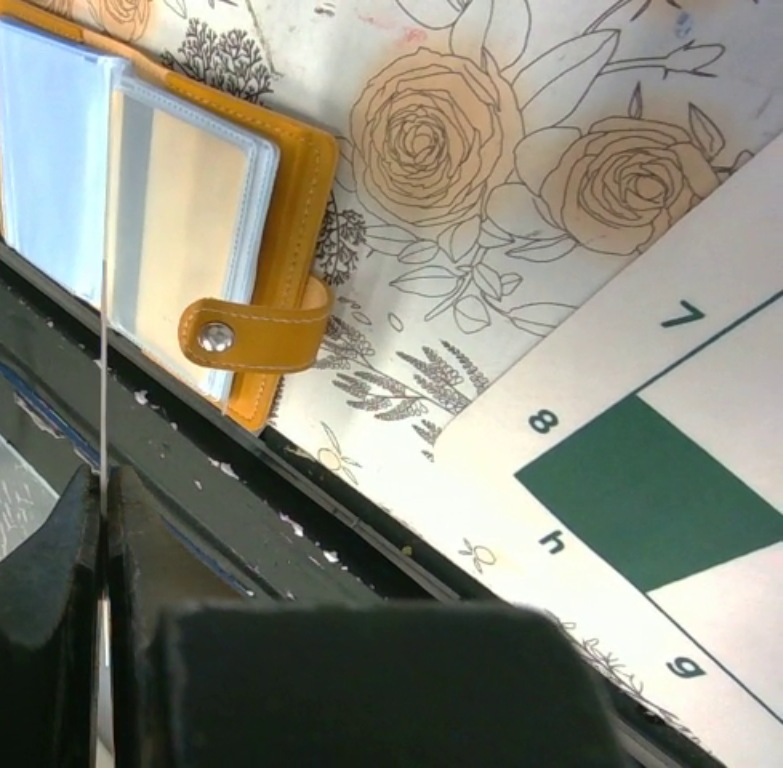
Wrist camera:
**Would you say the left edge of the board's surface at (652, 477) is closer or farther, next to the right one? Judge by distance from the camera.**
Farther

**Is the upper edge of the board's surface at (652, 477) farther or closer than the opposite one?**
Closer

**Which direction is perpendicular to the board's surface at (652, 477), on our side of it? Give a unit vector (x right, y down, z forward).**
[-0.53, 0.41, -0.74]

